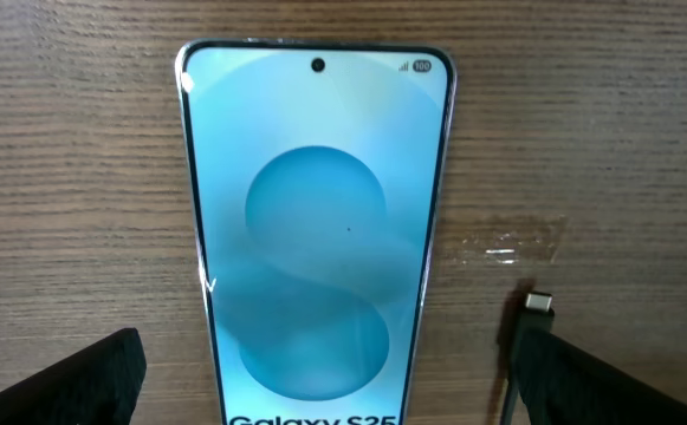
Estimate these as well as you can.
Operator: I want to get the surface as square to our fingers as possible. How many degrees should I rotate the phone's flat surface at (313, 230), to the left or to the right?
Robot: turn it 3° to the left
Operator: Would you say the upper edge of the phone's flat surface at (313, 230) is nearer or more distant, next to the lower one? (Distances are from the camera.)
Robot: nearer
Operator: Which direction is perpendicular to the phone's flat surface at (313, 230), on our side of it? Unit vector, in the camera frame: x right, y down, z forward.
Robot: x=0.07, y=0.37, z=-0.93
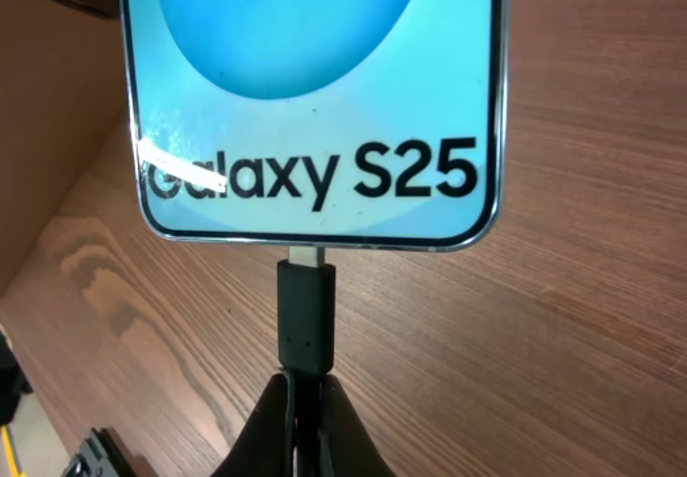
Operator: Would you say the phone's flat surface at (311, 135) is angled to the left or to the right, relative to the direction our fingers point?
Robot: to the left
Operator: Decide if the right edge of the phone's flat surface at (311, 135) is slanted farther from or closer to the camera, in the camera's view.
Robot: closer to the camera
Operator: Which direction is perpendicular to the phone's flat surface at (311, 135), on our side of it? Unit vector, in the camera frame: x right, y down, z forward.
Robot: x=-0.25, y=0.17, z=-0.95
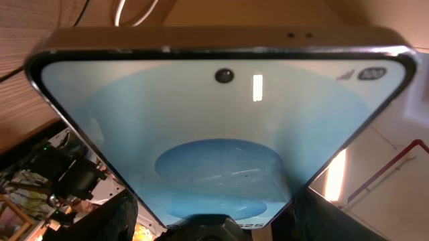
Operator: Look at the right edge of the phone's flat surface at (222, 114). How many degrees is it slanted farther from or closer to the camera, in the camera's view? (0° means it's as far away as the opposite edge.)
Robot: 2° farther from the camera
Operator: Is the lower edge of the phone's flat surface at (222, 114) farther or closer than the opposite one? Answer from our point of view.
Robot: farther
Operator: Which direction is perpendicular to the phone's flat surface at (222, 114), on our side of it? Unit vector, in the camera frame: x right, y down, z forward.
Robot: x=-0.01, y=0.72, z=-0.69
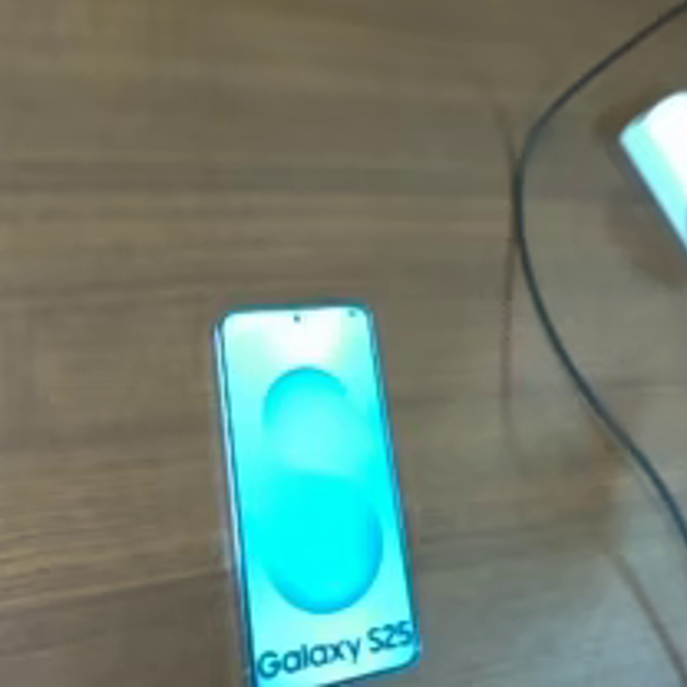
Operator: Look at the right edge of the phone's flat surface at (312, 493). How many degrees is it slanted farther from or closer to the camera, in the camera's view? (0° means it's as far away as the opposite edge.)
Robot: 22° farther from the camera
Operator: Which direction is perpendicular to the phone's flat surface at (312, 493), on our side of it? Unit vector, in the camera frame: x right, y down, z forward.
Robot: x=0.40, y=-0.21, z=-0.89
